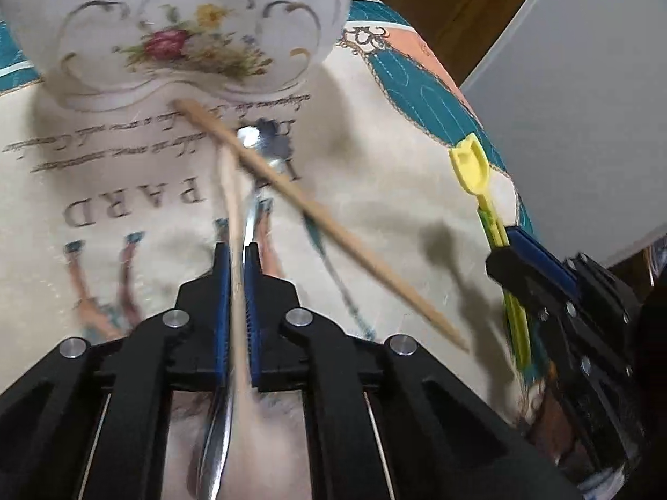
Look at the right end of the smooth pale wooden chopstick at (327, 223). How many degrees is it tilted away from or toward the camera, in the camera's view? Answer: 6° away from the camera.
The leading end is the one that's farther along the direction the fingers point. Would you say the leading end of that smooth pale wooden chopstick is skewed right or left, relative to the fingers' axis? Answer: Left.
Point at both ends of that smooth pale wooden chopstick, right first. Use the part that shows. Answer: (470, 350) and (177, 97)
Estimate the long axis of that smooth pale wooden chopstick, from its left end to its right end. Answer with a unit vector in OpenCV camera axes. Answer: (0.75, 0.65, 0.14)
